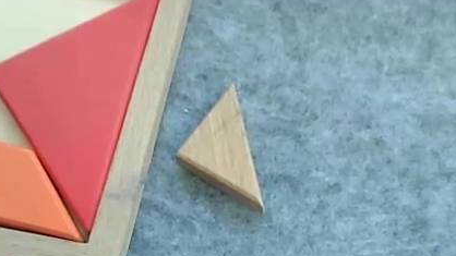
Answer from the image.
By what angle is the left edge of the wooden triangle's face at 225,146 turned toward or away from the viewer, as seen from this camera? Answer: 0°.
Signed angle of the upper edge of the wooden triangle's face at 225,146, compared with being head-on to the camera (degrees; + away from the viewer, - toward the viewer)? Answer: 29
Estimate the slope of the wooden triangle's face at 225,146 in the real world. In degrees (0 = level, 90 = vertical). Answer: 2°.
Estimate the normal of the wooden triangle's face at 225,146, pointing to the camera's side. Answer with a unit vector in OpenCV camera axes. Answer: [0.00, -0.51, -0.86]
